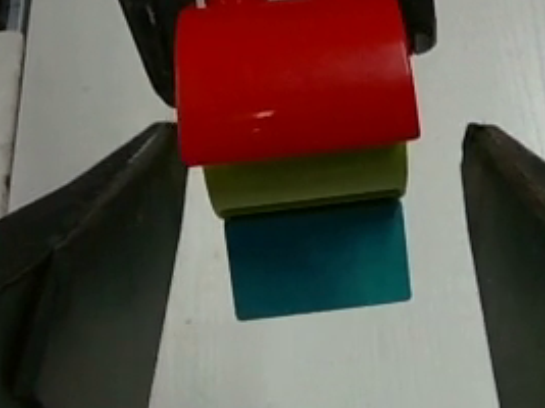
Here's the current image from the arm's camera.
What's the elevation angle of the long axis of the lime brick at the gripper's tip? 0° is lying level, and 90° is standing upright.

0°

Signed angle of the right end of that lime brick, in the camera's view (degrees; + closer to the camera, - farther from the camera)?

8

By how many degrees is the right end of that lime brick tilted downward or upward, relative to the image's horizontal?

7° upward

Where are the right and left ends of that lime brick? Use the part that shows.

(x=408, y=170) and (x=205, y=195)

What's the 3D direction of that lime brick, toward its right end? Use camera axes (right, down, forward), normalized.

(0.98, -0.11, -0.18)

